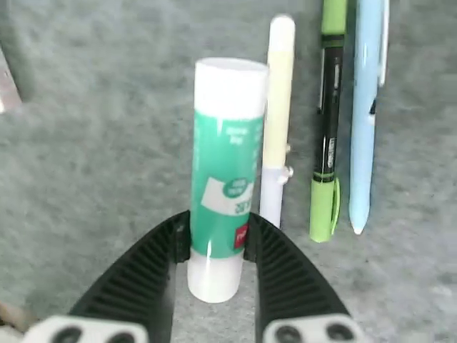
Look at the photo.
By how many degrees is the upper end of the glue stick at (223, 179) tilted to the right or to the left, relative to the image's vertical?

Right by 6 deg.

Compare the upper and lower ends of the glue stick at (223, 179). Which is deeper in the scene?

Lower.

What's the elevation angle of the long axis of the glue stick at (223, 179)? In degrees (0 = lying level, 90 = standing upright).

4 deg.

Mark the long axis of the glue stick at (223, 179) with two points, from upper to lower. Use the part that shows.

(235, 58) and (210, 302)

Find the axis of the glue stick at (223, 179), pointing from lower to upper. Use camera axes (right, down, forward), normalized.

[0.10, -0.88, -0.46]

